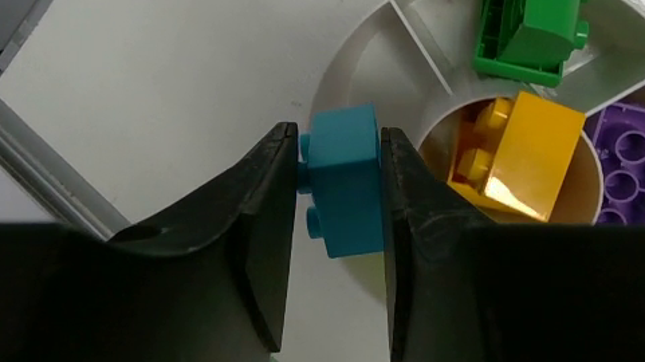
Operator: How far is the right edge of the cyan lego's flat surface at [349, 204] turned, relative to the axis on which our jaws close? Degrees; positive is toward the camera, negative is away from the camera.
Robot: -3
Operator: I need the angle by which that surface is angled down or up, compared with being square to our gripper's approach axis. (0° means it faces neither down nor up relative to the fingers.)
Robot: Up by 27 deg.
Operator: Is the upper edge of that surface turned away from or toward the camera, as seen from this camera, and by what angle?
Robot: Toward the camera by 38 deg.
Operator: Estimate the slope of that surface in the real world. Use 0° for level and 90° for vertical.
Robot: 21 deg.
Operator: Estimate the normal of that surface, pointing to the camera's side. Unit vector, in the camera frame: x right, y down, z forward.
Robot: (-0.01, 0.58, -0.82)
